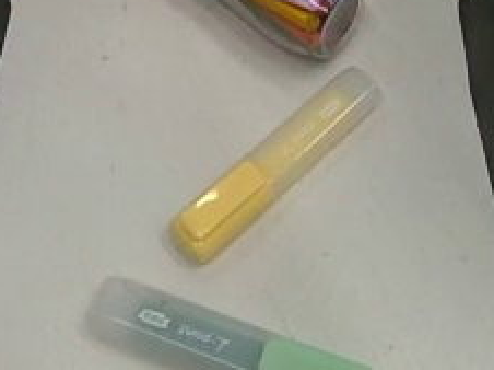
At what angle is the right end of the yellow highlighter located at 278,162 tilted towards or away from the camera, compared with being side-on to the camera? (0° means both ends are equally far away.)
away by 21 deg

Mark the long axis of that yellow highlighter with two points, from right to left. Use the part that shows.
371,79 and 180,249

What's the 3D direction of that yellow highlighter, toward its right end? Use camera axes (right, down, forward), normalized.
[0.73, -0.61, 0.31]

